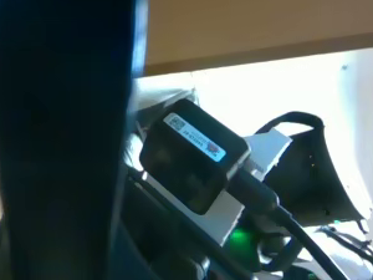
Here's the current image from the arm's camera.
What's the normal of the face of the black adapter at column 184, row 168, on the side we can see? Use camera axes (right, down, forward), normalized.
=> x=-0.54, y=0.42, z=-0.73
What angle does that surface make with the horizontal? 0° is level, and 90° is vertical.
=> 57°
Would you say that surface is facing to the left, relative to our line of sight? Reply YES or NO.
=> YES
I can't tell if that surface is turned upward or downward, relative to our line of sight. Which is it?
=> Downward
